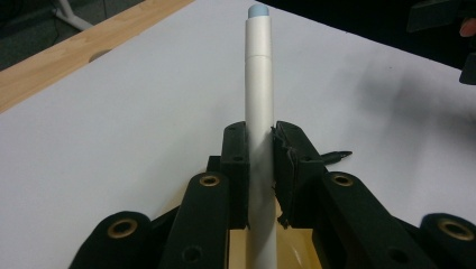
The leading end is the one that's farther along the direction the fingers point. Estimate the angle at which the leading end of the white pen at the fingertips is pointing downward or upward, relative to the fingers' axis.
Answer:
72 degrees upward
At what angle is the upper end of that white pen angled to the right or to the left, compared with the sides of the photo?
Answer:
2 degrees to the left
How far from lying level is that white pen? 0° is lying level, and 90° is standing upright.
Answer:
37 degrees
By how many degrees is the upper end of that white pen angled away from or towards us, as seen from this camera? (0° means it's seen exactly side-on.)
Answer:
1 degree towards us
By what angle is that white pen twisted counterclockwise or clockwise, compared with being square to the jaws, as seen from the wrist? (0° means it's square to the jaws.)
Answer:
2 degrees counterclockwise
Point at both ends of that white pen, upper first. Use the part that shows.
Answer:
[256, 4] and [264, 268]
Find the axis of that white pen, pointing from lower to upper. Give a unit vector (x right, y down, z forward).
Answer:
[-0.03, -1.00, 0.00]
